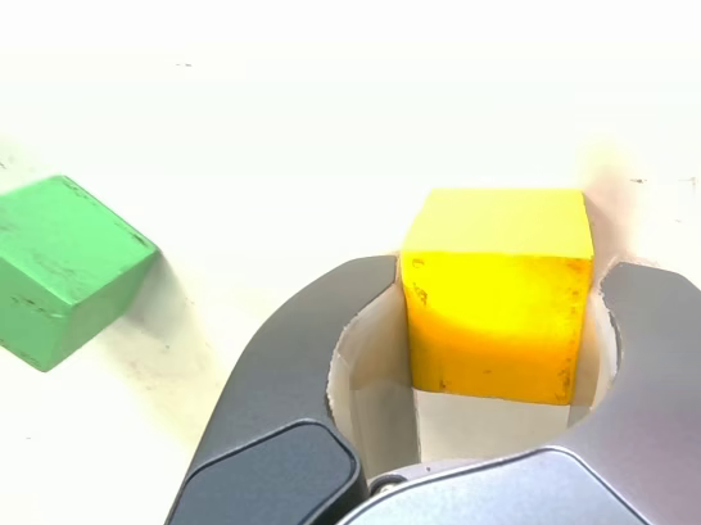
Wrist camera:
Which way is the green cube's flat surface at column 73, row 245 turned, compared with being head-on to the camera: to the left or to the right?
to the right
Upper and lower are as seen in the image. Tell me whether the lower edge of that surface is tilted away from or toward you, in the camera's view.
toward me
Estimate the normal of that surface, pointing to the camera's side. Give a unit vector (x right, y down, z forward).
(0.56, -0.61, -0.56)
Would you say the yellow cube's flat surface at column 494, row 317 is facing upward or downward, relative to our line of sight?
downward
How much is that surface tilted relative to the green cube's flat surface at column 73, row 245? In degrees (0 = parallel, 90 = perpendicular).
86 degrees
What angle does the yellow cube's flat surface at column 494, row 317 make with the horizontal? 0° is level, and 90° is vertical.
4 degrees
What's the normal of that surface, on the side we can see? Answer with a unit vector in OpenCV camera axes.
(-0.32, 0.39, -0.86)
